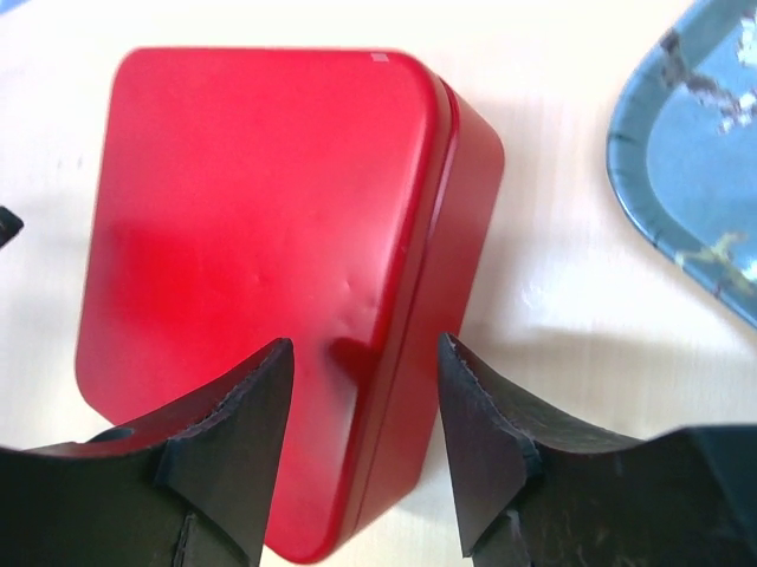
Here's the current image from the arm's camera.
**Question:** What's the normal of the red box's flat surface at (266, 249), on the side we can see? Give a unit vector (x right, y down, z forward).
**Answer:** (-0.53, -0.01, -0.85)

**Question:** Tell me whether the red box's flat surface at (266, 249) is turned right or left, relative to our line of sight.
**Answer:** Left.

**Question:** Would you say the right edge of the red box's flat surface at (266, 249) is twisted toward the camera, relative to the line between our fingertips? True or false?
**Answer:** True.

